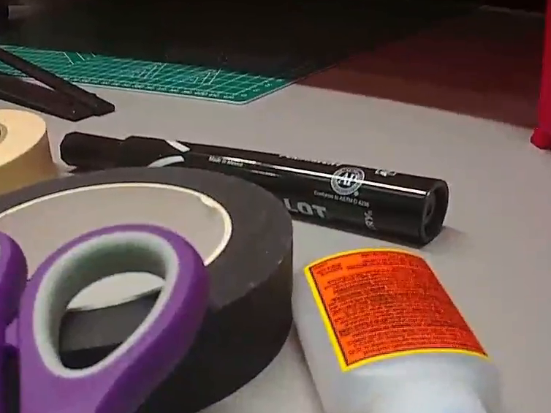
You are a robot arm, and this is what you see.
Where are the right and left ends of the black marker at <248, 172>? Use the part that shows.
<444, 220> and <62, 132>
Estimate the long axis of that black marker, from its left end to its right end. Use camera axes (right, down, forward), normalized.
x=0.83, y=0.24, z=-0.50
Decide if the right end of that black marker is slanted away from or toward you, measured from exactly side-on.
Toward me
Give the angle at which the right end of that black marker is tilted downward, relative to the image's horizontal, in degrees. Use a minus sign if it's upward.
13
